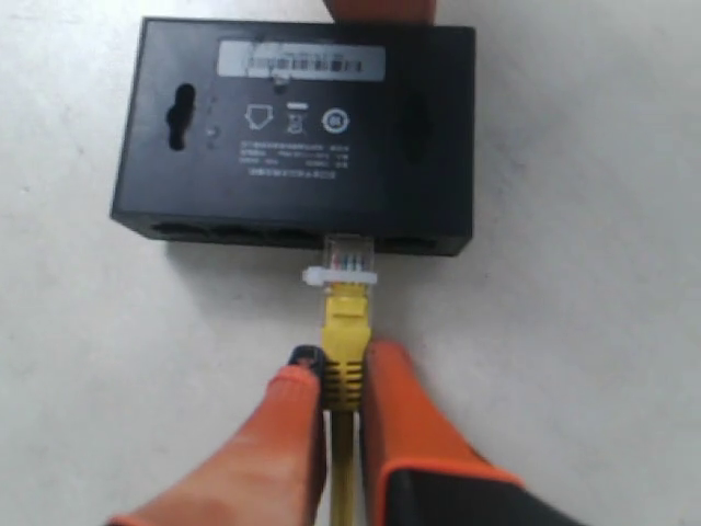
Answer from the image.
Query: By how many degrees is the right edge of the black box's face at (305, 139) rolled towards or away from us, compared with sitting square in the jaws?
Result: Towards by 3°.
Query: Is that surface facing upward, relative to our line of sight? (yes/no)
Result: Yes.
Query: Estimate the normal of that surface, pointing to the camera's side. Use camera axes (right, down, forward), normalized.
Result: x=-0.03, y=-0.09, z=-1.00
